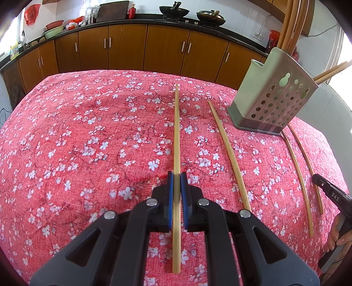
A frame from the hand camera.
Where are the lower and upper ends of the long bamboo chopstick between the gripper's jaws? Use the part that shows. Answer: (x=176, y=273) and (x=176, y=83)
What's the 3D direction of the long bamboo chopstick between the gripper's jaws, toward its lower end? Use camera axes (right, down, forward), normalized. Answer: x=-0.01, y=0.78, z=-0.62
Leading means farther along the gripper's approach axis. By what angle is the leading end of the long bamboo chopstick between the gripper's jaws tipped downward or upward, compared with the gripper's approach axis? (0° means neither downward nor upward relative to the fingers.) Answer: Up by 36°.
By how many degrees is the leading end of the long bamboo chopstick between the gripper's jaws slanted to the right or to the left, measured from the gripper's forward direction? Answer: Right by 1°.
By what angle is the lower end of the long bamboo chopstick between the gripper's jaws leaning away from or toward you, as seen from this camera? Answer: Toward by 40°.
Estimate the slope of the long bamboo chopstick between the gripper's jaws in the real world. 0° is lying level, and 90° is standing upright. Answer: 0°.
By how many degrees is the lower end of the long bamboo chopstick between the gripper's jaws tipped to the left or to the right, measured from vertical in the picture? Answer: 0°.
